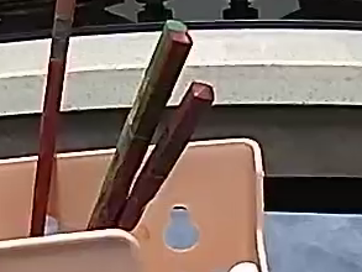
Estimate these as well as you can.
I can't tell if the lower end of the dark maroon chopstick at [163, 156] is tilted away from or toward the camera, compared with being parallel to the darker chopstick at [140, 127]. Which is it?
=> Away.
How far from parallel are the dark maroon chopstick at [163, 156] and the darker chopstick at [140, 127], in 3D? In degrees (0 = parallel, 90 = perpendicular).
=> 12°.
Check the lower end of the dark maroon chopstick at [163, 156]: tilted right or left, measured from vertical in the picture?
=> Left.
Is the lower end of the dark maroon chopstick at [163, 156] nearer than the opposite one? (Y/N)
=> N
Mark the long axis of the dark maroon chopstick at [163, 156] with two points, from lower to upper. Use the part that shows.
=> [121, 230] and [205, 83]
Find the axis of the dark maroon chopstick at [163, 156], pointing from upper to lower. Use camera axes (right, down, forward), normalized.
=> x=-0.37, y=0.64, z=0.68
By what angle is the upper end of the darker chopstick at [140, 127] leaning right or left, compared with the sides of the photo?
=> Right by 22°.
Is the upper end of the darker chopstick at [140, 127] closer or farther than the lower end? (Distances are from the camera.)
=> Closer.
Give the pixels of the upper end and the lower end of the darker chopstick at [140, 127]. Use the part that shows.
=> [183, 23] and [98, 231]
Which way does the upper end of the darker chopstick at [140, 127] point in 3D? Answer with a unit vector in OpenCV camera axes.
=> x=0.35, y=-0.78, z=-0.53
